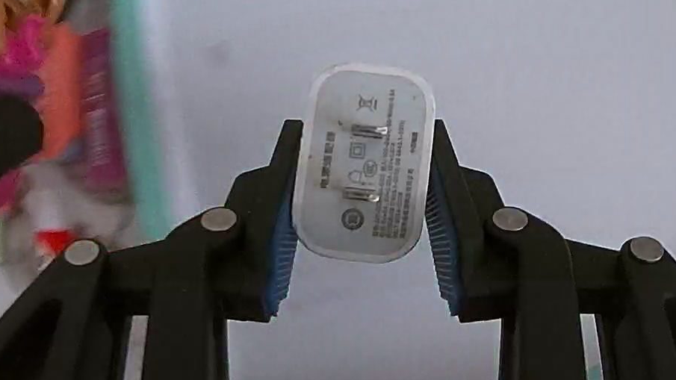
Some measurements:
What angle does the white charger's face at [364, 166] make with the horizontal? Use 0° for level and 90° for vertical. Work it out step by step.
Normal (right, down, forward): (-0.03, 0.12, -0.99)
Up: (-0.23, 0.06, -0.97)
Result: 12°

